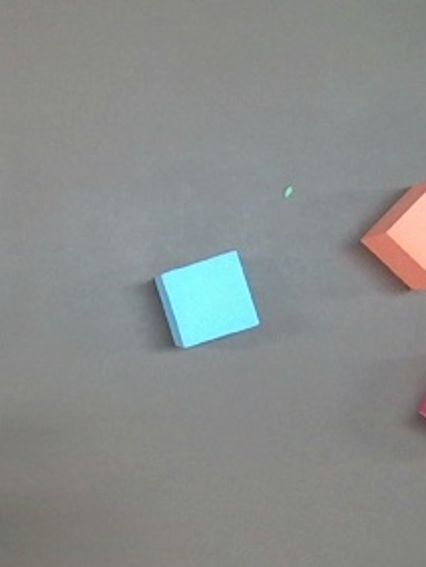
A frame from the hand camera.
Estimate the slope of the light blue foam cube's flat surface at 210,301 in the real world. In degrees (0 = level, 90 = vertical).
1 deg
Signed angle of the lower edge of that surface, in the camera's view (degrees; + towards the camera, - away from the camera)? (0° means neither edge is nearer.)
2
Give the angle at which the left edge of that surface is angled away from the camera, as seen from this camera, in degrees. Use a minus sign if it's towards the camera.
-9
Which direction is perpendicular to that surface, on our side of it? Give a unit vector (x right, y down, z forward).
[0.16, -0.06, -0.99]
